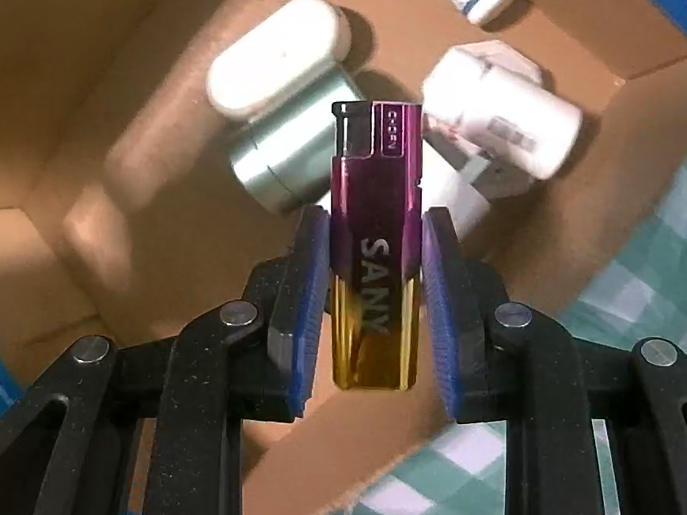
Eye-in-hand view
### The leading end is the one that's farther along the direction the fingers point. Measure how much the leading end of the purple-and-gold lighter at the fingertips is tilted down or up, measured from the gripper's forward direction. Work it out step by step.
Ends: upper (378, 101); lower (370, 389)
Axis, lower to upper (right, down, forward): [0.02, -0.97, -0.25]
Fingers: [0.06, -0.55, 0.83]
Result: 71° up

